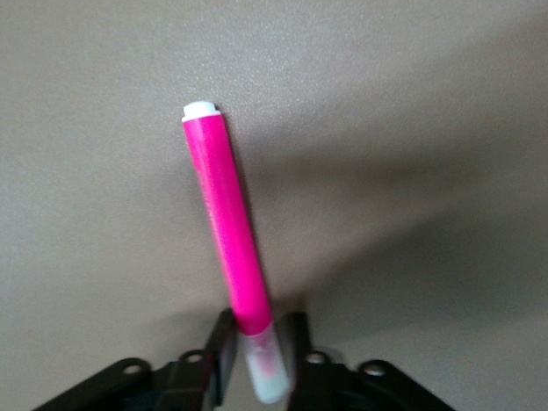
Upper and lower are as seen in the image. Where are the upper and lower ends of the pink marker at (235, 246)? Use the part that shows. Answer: (198, 101) and (275, 401)
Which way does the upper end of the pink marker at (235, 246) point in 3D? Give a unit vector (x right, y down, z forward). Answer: [-0.21, -0.95, -0.25]
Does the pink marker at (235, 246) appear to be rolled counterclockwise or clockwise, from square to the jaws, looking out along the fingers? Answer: counterclockwise
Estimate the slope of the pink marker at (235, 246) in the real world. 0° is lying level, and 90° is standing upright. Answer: 0 degrees
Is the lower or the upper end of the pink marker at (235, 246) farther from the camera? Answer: the lower end
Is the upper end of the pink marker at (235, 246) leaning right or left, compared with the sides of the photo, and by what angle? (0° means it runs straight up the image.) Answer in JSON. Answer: {"direction": "left", "degrees": 15}
